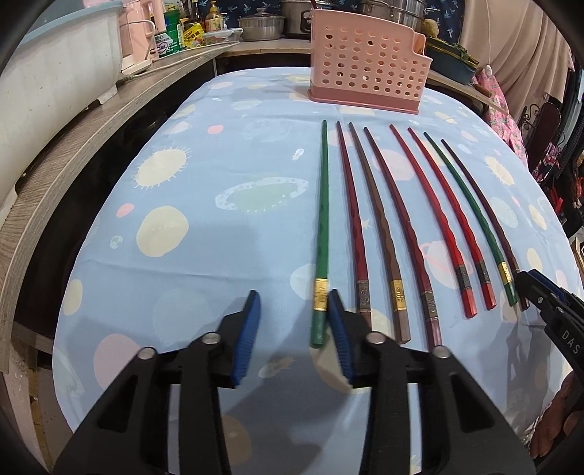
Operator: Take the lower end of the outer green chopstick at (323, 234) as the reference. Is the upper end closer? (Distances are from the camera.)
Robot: no
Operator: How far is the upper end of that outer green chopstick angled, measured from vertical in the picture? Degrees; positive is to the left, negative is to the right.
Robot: -2
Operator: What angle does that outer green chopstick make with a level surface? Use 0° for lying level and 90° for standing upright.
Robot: 0°
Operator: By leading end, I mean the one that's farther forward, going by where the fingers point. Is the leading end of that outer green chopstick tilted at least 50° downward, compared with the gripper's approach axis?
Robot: no
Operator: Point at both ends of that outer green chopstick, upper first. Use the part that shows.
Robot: (324, 120) and (316, 347)
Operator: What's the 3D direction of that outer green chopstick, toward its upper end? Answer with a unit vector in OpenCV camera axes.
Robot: [0.10, -0.83, 0.55]
